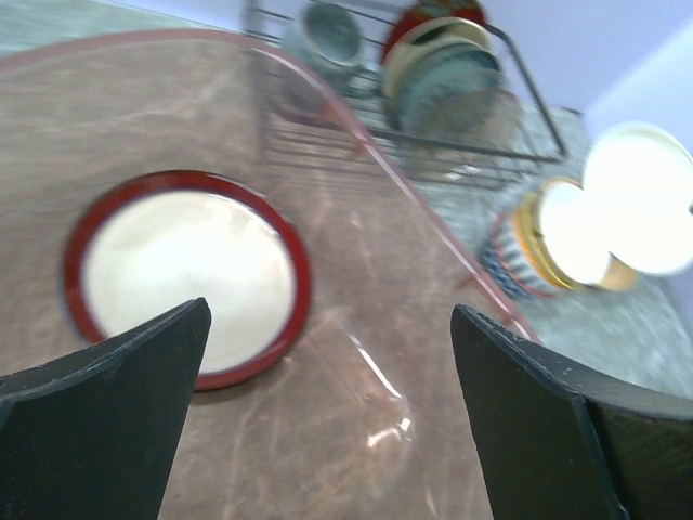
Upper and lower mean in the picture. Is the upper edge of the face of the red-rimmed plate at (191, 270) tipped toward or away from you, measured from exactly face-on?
Away from me
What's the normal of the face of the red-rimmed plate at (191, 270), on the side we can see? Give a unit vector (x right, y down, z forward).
[0.41, -0.42, -0.81]
